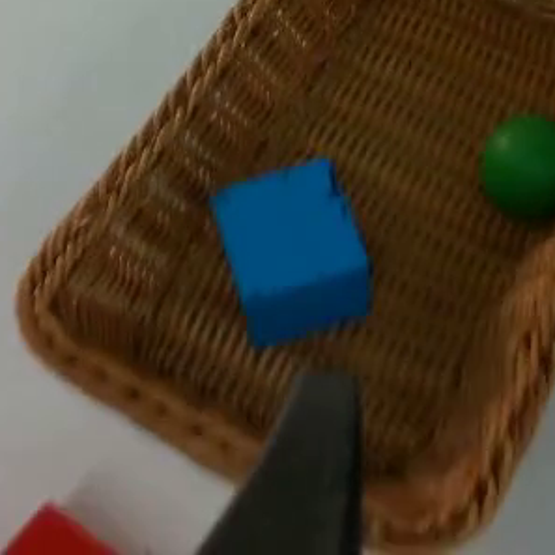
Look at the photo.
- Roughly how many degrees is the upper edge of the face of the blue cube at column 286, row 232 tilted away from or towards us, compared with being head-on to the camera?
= Away from us by 27°.
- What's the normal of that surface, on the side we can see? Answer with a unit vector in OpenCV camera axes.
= x=-0.07, y=-0.42, z=-0.90
